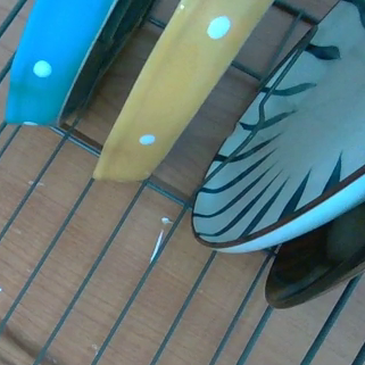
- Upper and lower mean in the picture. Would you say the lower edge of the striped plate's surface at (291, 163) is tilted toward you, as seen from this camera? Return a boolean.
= True
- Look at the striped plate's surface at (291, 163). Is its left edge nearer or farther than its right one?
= Farther.
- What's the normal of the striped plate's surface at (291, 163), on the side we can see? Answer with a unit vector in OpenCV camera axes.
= (-0.77, -0.60, -0.21)
